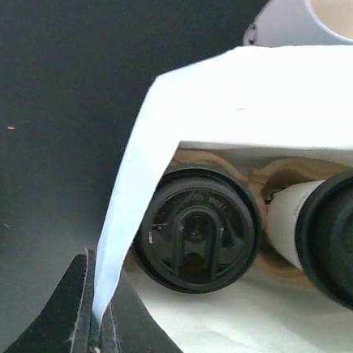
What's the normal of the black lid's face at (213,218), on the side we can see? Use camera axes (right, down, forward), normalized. [0.21, 0.11, -0.97]
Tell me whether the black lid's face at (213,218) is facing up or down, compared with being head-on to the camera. Down.
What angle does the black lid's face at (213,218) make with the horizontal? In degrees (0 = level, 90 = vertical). 8°.
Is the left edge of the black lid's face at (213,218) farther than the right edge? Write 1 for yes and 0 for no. 0
